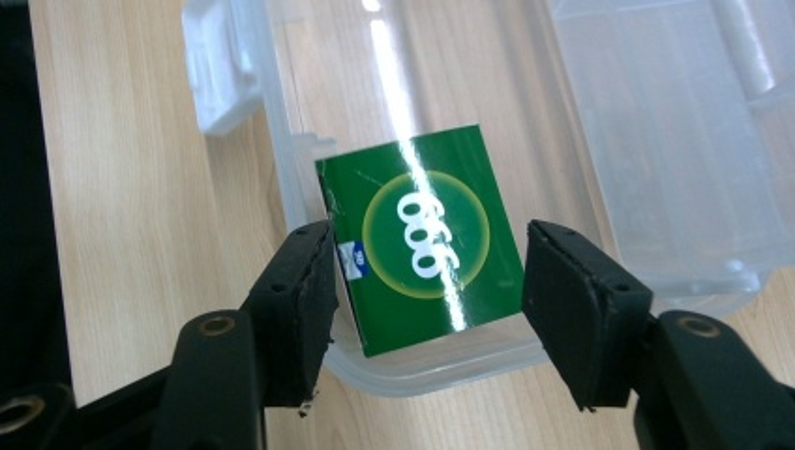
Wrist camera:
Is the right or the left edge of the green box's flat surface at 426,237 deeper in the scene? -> Right.
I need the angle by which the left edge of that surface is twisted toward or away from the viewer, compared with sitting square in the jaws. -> 5° toward.
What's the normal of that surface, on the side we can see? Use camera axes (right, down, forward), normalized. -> (0.09, -0.14, -0.99)
